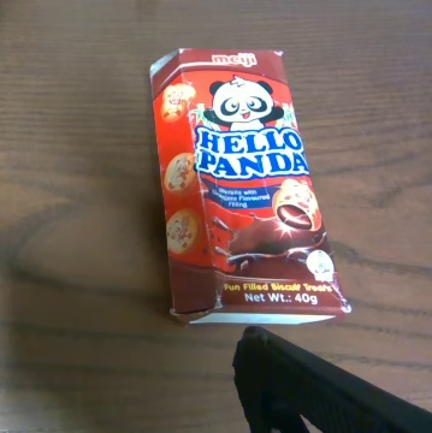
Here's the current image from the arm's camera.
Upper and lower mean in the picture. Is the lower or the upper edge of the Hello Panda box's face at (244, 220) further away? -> Upper.
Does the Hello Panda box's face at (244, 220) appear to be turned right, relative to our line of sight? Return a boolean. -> True
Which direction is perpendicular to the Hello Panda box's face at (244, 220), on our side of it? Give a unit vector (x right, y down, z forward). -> (0.30, -0.35, -0.89)
